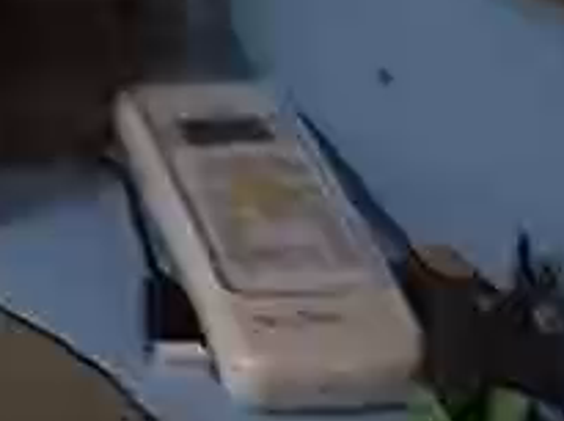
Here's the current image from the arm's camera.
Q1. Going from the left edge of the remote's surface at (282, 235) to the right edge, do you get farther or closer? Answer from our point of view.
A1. farther

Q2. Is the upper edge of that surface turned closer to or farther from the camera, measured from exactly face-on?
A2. farther

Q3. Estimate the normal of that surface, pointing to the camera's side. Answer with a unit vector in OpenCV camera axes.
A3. (0.11, -0.84, -0.54)

